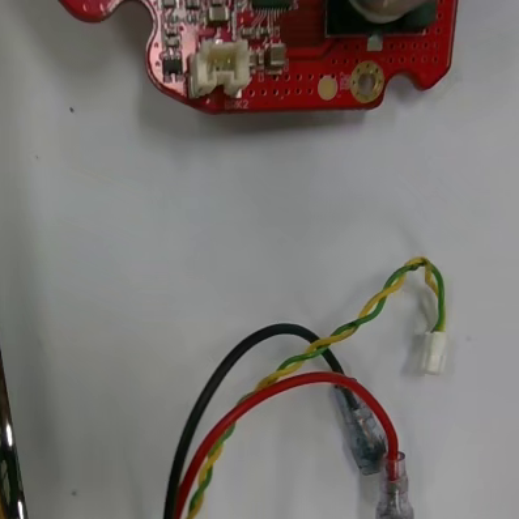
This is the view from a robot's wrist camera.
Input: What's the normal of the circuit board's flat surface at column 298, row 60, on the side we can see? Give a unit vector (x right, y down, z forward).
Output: (0.28, 0.10, -0.95)
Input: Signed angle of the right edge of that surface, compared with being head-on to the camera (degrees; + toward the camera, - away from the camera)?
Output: -20
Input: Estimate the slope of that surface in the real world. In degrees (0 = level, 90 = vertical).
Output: 10 deg
